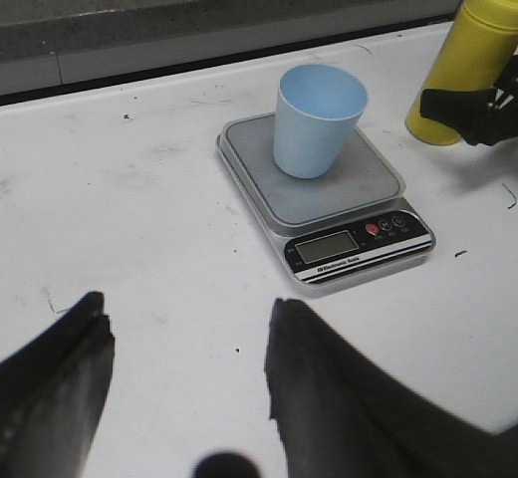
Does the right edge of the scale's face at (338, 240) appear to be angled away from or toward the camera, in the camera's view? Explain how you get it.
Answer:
Normal (right, down, forward): [0.21, -0.50, -0.84]
Result: Away
